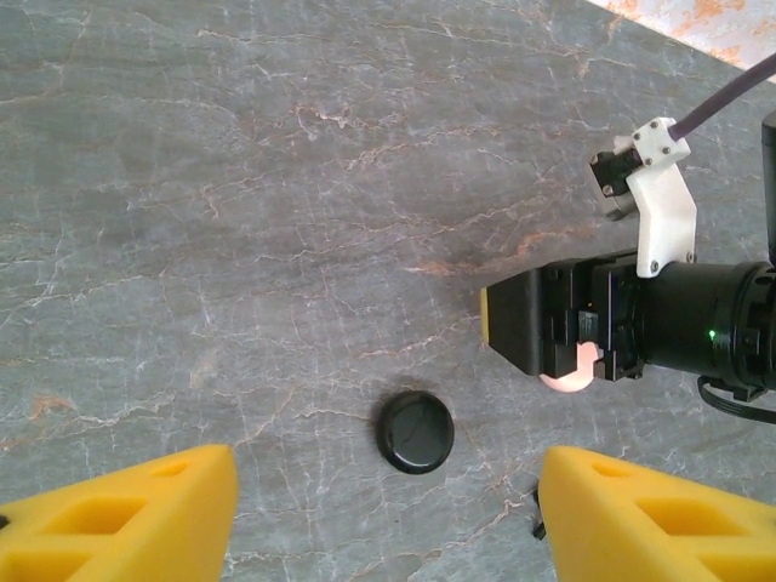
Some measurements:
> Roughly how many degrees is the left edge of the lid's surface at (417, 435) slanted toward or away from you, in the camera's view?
23° toward
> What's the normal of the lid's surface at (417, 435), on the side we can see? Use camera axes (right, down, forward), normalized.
[0.34, -0.27, -0.90]
